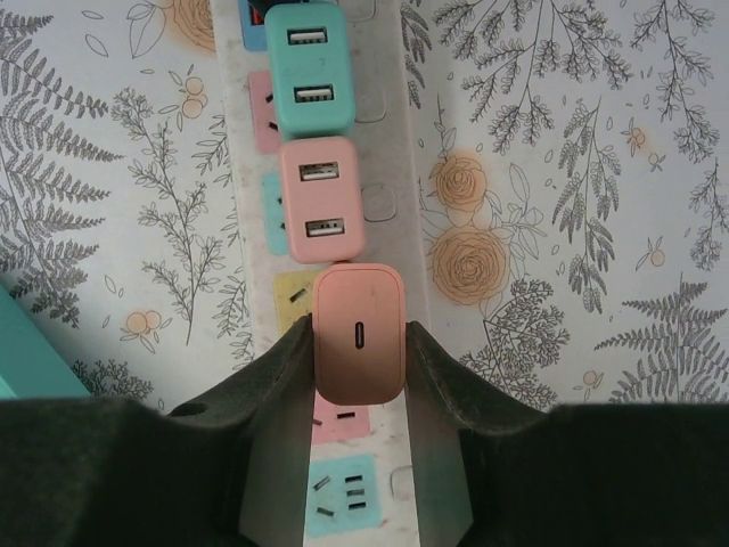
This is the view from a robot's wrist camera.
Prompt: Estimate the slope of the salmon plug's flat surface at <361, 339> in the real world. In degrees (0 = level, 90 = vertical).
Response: 3 degrees.

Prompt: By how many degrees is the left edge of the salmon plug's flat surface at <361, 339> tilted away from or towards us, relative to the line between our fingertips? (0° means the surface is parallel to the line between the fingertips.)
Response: 4 degrees towards.

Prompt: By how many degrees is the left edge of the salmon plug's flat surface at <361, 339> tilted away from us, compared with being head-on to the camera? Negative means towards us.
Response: -3

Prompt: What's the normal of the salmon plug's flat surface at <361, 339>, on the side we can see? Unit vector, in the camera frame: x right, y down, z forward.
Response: [0.06, 0.04, -1.00]

